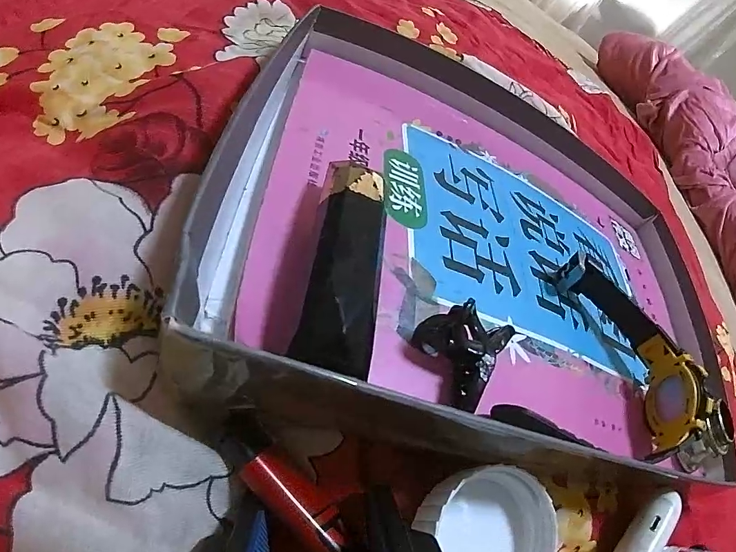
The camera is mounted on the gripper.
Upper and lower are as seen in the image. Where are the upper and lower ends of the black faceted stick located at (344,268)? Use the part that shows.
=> (360,163) and (329,375)
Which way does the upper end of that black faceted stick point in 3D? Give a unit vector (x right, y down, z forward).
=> (0.09, -0.80, 0.60)
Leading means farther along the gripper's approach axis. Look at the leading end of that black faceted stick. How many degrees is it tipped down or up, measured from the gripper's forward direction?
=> up by 54°
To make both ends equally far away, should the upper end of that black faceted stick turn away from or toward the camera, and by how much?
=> turn it toward the camera by 40°
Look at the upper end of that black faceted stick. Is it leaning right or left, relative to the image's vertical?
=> right
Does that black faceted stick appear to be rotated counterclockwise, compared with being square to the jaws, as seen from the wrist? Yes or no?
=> no
